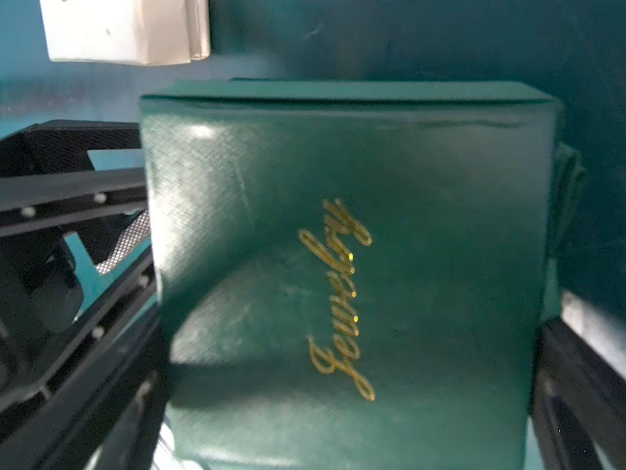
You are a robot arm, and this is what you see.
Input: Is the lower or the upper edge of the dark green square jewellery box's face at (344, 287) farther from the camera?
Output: lower
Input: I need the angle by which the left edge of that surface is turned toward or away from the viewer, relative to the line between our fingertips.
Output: 4 degrees away
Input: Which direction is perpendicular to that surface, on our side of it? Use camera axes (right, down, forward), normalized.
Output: [-0.12, 0.44, -0.89]
